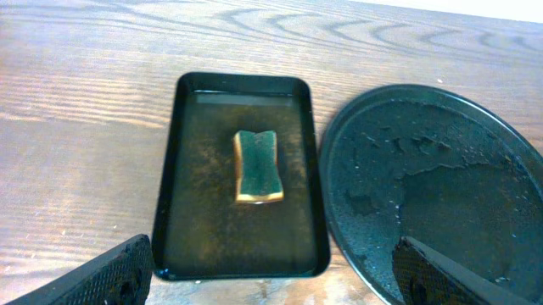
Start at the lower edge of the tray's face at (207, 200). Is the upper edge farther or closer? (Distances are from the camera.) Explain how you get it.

Normal (right, down, forward): x=0.11, y=-0.47, z=-0.88
Result: Farther

